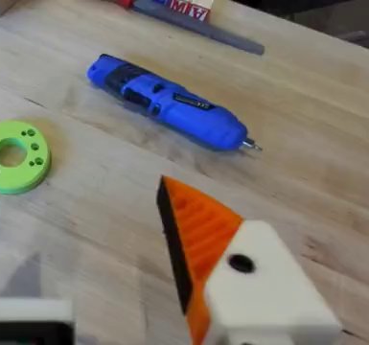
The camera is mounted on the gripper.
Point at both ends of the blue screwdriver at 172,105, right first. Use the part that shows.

259,151 and 92,63

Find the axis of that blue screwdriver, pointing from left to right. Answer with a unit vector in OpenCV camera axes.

x=0.85, y=0.52, z=0.04

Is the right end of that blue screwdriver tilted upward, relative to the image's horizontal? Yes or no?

No.

